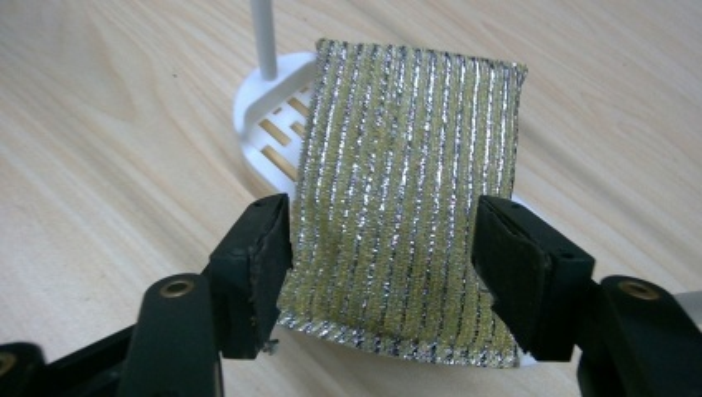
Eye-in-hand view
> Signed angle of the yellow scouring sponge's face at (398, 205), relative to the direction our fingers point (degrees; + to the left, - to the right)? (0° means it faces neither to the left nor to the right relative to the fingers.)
3
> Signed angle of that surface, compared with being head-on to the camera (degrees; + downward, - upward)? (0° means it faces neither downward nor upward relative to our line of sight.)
-9
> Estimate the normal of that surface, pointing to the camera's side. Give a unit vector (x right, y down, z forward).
(-0.03, -0.18, -0.98)
